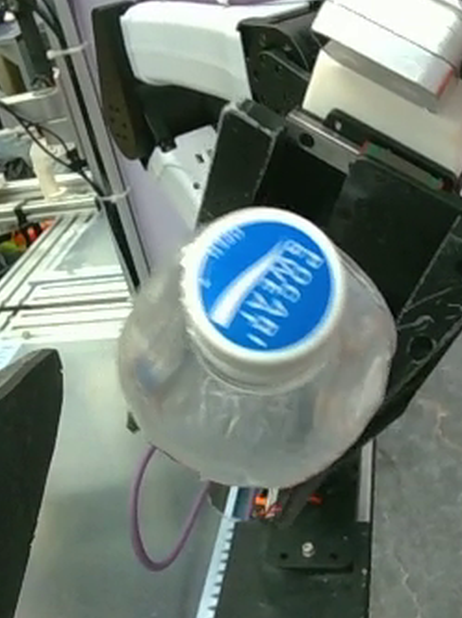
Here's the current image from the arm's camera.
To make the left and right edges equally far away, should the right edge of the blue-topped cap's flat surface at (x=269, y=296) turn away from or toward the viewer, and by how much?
turn it 2° away from the viewer

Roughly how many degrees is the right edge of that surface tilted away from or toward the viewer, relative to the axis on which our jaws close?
2° toward

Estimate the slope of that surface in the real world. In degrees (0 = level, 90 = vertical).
49°

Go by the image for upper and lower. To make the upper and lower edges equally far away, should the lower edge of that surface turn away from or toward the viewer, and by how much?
turn it 11° away from the viewer

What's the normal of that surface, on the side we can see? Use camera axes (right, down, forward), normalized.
x=-0.09, y=-0.18, z=-0.98

